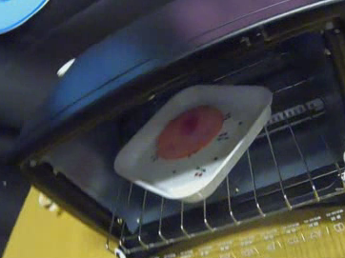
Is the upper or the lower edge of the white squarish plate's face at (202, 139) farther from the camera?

the upper edge

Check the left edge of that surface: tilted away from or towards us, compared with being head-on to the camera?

away from us

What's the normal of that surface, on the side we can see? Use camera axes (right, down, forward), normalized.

[-0.54, -0.65, -0.54]

